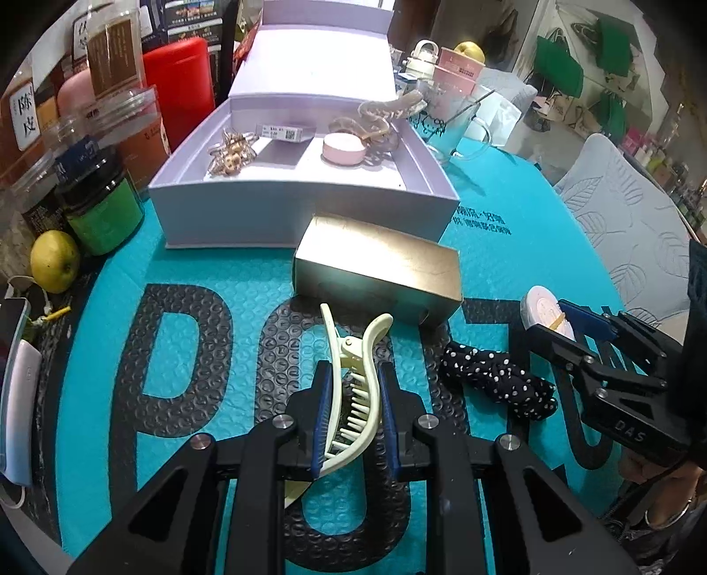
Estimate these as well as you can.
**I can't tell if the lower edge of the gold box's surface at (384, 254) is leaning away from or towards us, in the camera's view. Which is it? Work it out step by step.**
Normal (right, down, forward): x=0.17, y=-0.56, z=-0.81
Result: towards us

